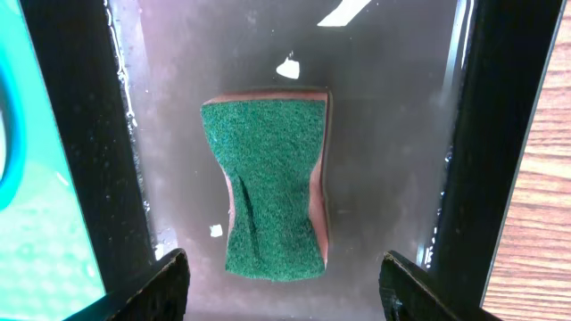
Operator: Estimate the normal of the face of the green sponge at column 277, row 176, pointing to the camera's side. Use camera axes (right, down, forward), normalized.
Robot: [-0.02, 0.29, -0.96]
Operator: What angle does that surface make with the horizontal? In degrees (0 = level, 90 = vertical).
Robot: 5 deg
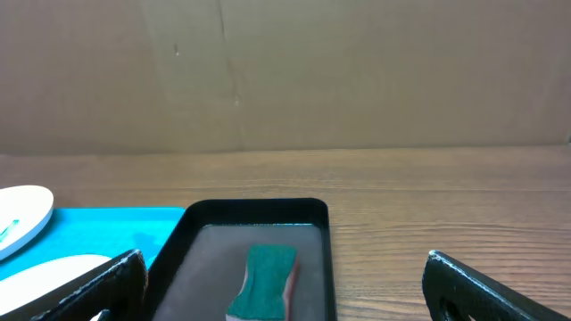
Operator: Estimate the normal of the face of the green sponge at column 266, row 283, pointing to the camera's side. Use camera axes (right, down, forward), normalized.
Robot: [-0.07, -0.87, -0.49]
